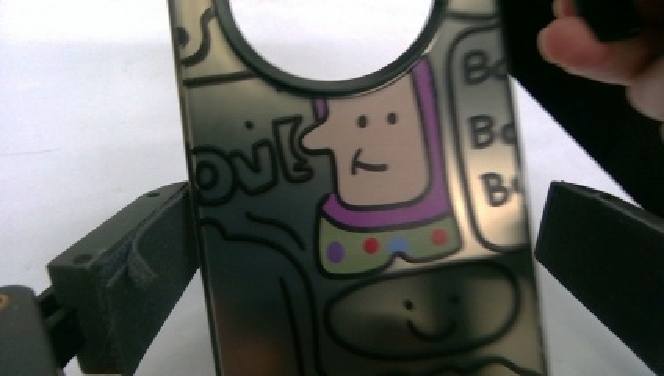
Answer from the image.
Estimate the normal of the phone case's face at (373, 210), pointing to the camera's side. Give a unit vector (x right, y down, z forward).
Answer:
(-0.02, 0.01, -1.00)
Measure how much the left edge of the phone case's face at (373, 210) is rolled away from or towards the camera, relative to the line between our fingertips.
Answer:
1° away
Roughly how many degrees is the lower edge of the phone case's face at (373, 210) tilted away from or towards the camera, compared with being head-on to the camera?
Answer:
4° away
